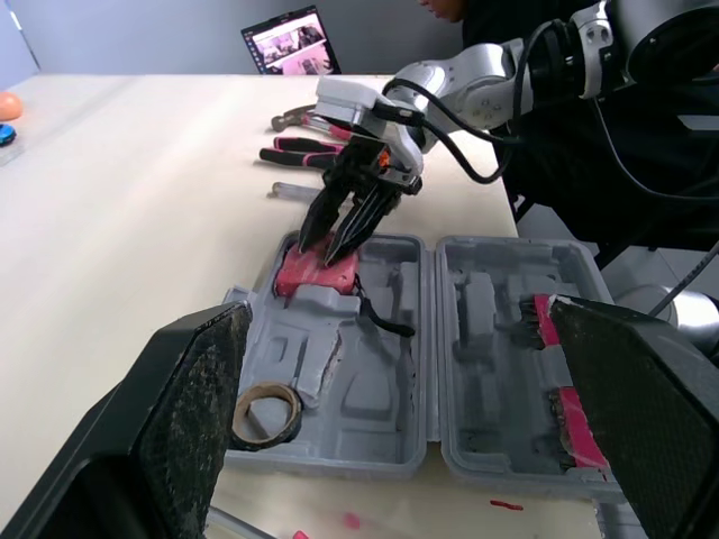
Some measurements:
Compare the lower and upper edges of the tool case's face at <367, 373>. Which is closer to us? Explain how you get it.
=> Normal (right, down, forward): (-0.01, -0.75, -0.66)
Result: lower
